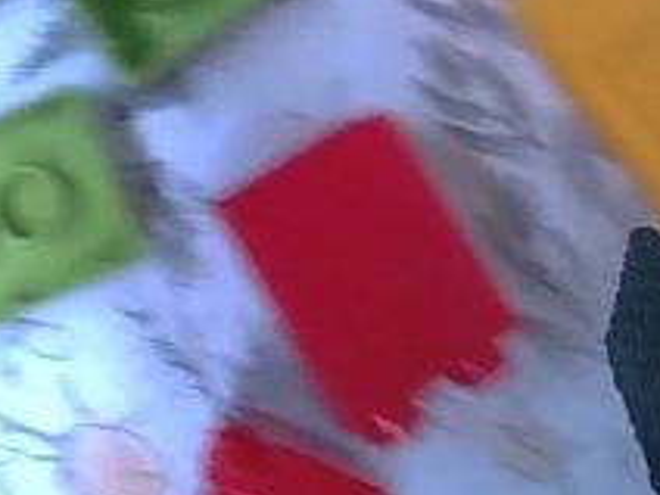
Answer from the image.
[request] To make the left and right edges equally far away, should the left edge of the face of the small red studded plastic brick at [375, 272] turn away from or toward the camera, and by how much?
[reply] turn it away from the camera by 12°
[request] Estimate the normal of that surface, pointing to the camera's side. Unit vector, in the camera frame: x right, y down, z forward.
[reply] x=0.17, y=0.04, z=-0.98
